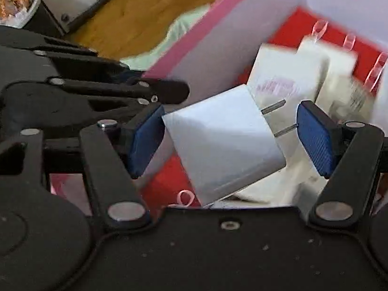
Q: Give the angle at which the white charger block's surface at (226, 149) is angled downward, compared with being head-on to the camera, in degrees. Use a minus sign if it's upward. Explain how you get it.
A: Normal (right, down, forward): x=-0.14, y=-0.11, z=-0.98
Result: -6
